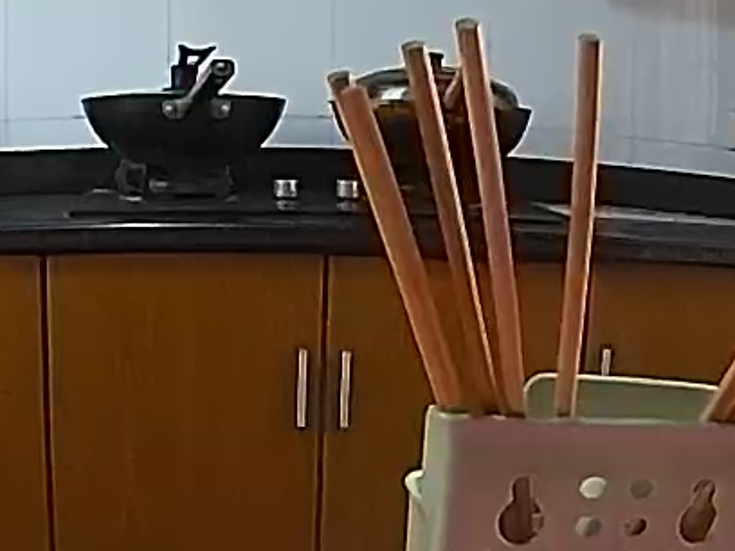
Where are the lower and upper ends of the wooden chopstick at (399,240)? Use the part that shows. (453,413) and (340,70)
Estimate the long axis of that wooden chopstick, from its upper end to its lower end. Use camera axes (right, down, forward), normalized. x=0.29, y=0.83, z=0.47
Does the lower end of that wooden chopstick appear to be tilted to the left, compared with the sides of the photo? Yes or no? No.
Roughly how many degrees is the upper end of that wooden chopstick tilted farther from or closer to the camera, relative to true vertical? 25° closer.
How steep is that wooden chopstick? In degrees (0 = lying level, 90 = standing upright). 60°.
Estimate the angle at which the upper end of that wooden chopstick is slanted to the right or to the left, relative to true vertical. 20° left.
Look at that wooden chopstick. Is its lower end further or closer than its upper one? Further.
